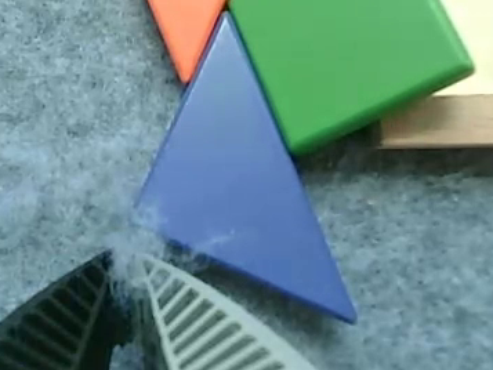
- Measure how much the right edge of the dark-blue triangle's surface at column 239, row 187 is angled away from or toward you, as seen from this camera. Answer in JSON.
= {"direction": "away", "degrees": 6}
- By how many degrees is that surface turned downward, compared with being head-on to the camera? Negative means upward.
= -4
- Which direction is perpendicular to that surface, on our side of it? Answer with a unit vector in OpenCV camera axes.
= [0.12, -0.08, -0.99]
